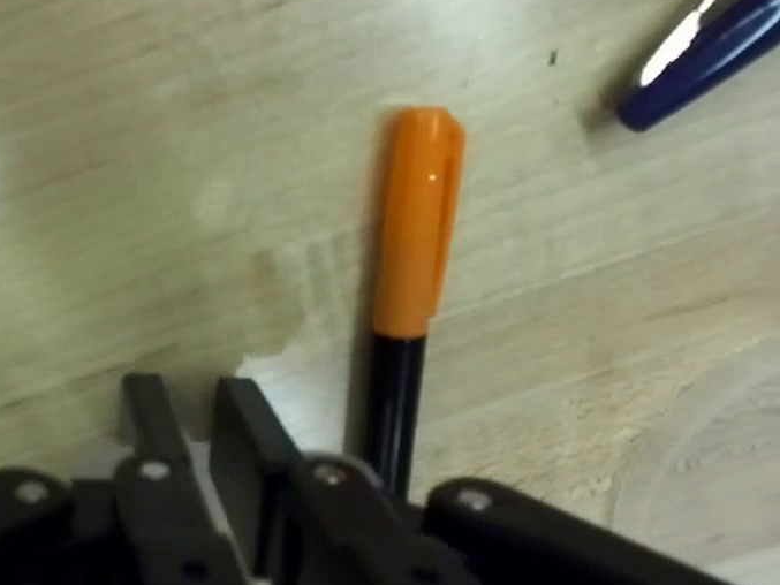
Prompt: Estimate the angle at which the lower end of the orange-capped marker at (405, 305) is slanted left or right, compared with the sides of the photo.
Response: 8° left

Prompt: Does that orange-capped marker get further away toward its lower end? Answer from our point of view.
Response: Yes

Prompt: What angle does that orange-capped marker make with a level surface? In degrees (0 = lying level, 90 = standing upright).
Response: 0°

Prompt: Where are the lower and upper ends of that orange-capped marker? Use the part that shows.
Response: (379, 494) and (433, 108)

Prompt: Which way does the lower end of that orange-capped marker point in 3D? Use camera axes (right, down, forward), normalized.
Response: (-0.11, 0.96, 0.27)

